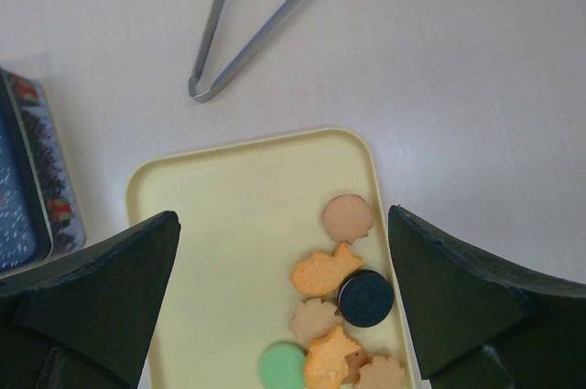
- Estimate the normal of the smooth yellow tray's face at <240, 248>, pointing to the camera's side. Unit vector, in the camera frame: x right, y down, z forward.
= x=-0.03, y=-0.04, z=-1.00
